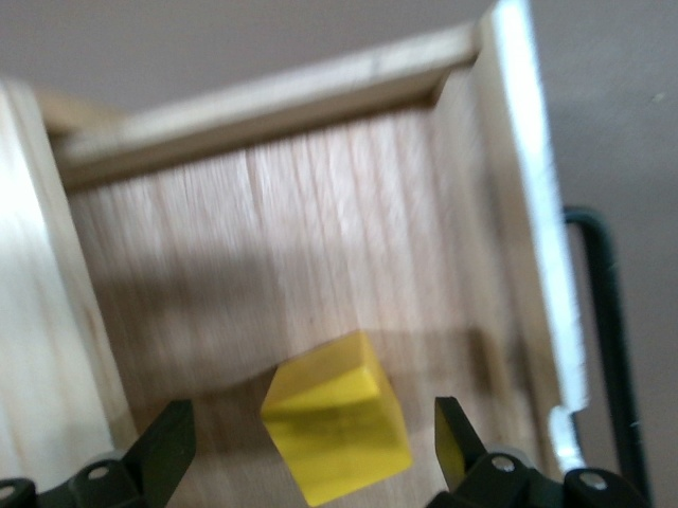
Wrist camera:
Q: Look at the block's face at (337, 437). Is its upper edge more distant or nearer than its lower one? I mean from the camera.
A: nearer
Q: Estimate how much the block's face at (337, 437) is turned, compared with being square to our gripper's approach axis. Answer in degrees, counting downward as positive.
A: 3
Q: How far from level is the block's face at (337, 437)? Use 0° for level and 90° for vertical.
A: 3 degrees
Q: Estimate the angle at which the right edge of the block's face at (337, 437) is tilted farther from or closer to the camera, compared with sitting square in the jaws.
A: closer by 4 degrees
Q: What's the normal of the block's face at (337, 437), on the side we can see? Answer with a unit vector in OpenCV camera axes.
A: x=-0.06, y=0.17, z=-0.98
